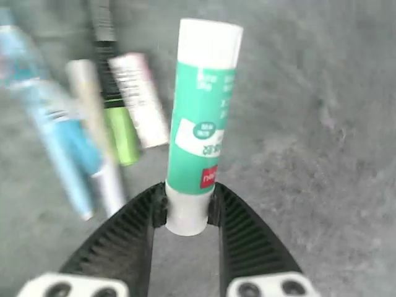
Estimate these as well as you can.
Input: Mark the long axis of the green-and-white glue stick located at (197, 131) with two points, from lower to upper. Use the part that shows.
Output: (183, 235) and (211, 20)
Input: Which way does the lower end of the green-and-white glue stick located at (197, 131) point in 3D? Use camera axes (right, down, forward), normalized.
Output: x=-0.12, y=0.86, z=0.50
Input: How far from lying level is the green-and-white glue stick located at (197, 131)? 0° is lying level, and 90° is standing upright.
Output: 14°
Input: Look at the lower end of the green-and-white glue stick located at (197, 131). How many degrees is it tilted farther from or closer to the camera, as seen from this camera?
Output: 30° farther
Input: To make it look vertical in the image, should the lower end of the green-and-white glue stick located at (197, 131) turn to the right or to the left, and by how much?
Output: Turn it 7° right
